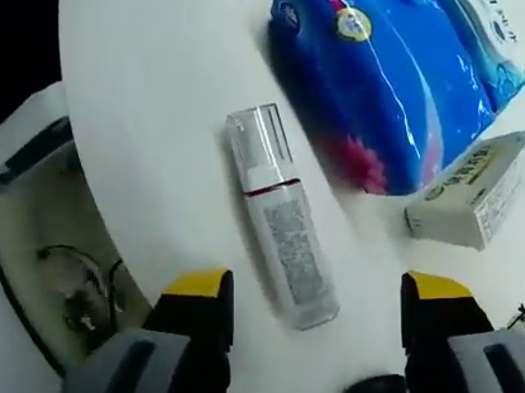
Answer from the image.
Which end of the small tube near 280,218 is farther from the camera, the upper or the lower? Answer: the lower end
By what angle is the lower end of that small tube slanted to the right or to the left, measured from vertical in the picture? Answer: to the right by 17 degrees
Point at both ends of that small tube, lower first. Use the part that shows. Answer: 316,326 and 250,108
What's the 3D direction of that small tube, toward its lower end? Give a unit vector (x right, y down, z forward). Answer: x=0.27, y=0.96, z=0.09
